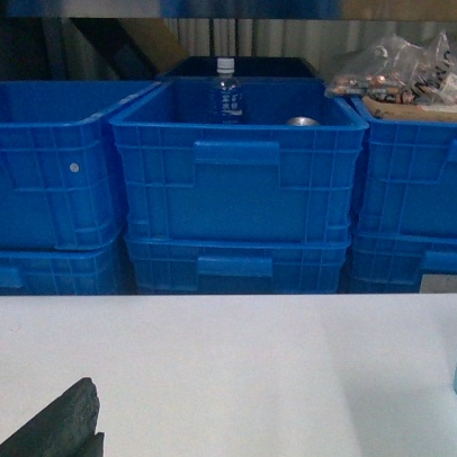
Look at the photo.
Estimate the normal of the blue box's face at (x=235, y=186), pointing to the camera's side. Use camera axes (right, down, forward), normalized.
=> x=-0.06, y=0.45, z=-0.89
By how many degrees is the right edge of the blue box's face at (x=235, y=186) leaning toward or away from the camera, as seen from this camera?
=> 3 degrees toward
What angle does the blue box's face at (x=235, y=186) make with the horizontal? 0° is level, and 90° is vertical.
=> 87 degrees
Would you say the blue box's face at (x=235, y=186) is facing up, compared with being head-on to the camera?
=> No
